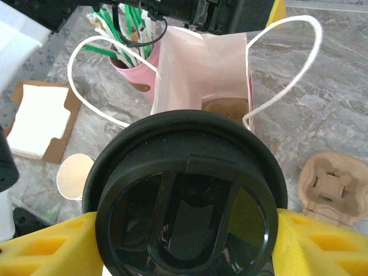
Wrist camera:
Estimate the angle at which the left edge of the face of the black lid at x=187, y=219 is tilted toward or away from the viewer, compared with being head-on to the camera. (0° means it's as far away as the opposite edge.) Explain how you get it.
Normal (right, down, forward): (0.01, 0.26, -0.97)
Result: 1° toward

